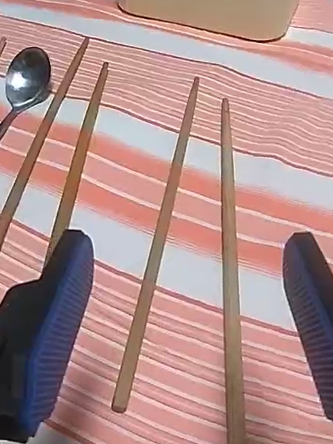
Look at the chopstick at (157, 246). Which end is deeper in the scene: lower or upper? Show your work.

Ends: upper (197, 78); lower (117, 412)
Axis, lower to upper (right, down, forward): x=0.17, y=-0.75, z=0.63
Result: the upper end

